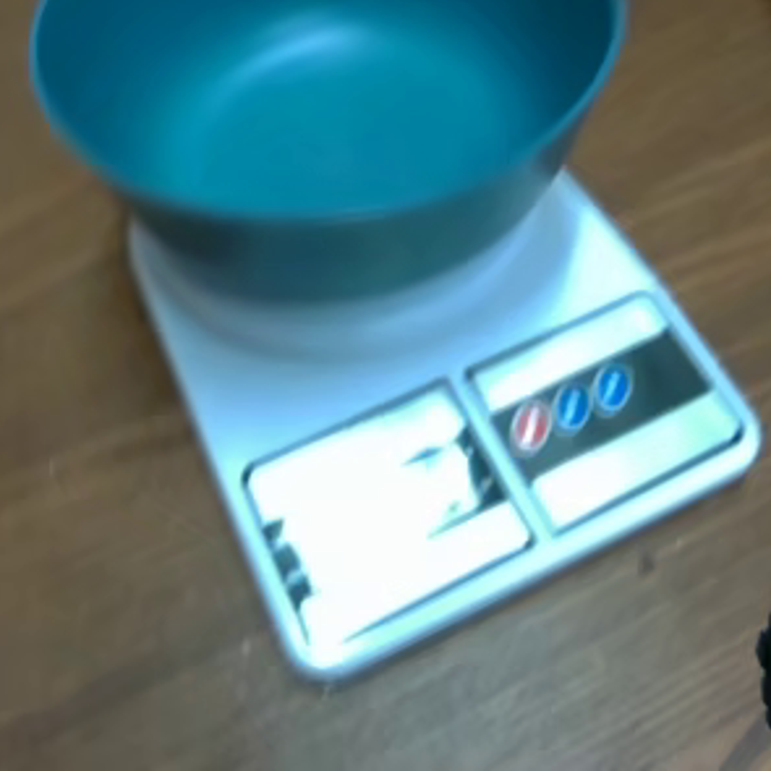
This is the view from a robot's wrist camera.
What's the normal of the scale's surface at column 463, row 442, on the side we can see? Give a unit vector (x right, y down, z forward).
x=-0.01, y=-0.40, z=-0.92
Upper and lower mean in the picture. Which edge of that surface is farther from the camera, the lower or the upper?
the upper edge
